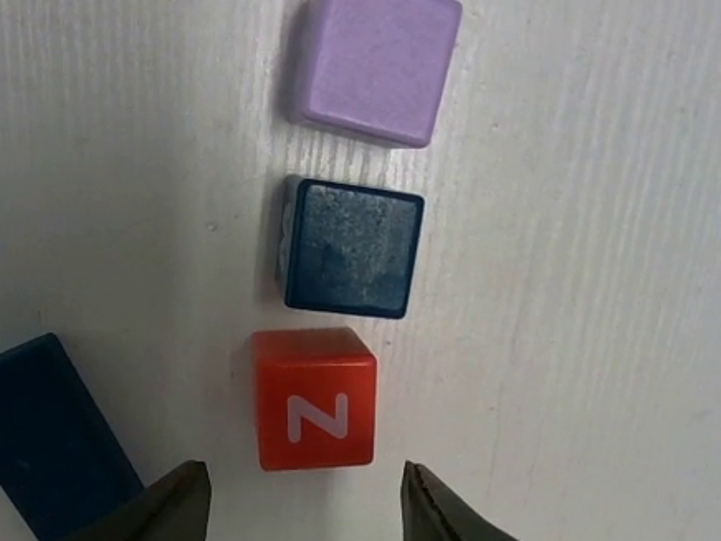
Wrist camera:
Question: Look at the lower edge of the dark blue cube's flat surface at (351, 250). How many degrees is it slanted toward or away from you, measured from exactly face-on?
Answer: 6° away from me.

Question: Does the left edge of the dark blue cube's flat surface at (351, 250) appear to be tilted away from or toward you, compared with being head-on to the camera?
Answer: Toward me.

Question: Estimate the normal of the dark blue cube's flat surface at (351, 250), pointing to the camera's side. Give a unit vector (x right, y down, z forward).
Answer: x=0.21, y=0.13, z=-0.97

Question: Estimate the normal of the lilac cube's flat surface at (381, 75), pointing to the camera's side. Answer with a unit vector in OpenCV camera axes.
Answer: x=0.22, y=0.18, z=-0.96

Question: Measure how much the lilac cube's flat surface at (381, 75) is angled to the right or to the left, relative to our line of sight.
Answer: 14° to the right.

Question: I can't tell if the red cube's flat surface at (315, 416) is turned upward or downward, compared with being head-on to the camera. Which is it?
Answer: Downward.

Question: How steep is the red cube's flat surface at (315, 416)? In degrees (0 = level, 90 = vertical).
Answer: 2°.

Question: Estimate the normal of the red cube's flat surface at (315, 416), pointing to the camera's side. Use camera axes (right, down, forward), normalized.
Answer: x=0.16, y=0.13, z=-0.98

